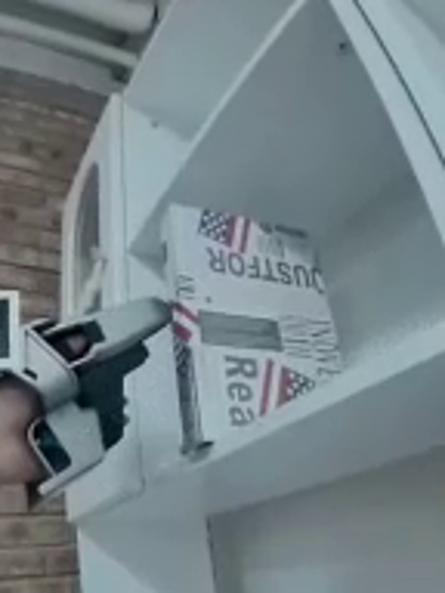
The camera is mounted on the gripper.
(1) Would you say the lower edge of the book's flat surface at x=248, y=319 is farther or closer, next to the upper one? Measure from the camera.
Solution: closer
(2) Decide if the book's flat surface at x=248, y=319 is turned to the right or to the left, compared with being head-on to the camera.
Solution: to the right
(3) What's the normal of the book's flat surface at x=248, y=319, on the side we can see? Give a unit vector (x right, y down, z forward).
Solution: [0.38, -0.54, -0.75]
